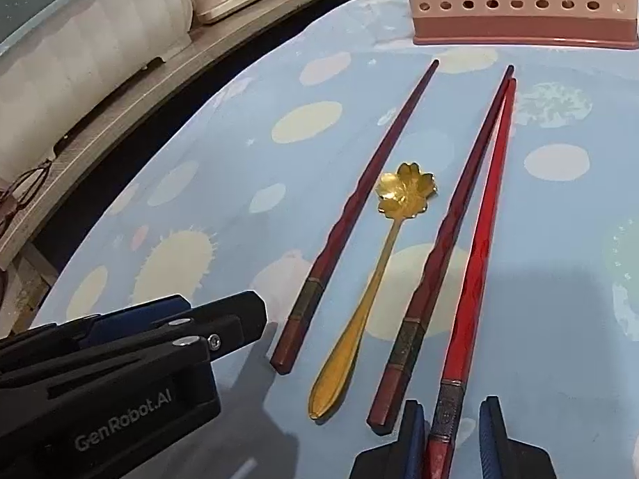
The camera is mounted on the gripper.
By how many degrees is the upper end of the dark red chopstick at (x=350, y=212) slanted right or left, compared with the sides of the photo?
right by 27 deg
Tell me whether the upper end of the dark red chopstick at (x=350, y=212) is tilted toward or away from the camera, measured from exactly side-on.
away from the camera
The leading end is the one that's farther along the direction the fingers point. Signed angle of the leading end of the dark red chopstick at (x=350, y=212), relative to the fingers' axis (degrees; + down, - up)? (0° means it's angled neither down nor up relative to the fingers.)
-43
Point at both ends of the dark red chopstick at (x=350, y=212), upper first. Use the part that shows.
(x=438, y=59) and (x=277, y=372)
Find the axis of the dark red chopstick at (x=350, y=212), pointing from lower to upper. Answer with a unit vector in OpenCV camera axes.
x=0.39, y=-0.74, z=0.55
